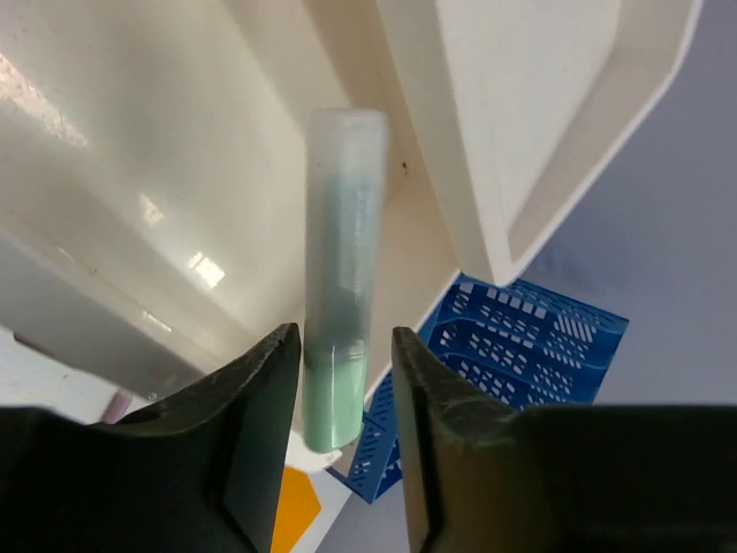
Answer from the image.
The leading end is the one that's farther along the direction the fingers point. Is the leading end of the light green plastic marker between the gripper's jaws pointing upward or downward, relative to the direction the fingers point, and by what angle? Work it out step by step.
Ends: upper x=347, y=108; lower x=334, y=452
Axis, lower to upper (right, down, forward): x=0.06, y=-0.87, z=-0.49
Fingers: x=0.00, y=-0.77, z=0.64
Result: 70 degrees up.
